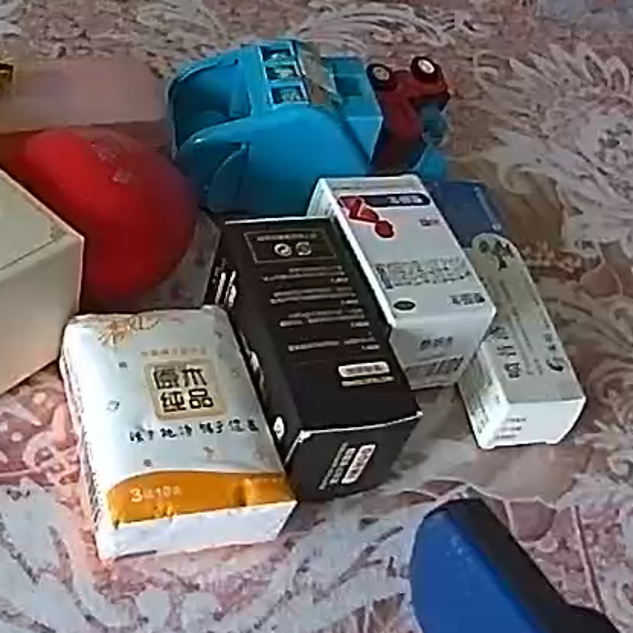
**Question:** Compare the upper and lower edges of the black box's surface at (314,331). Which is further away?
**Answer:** Upper.

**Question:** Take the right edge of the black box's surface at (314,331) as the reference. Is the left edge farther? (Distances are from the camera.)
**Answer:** No.

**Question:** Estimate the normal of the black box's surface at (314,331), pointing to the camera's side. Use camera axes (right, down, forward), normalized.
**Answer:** x=0.25, y=-0.66, z=-0.71

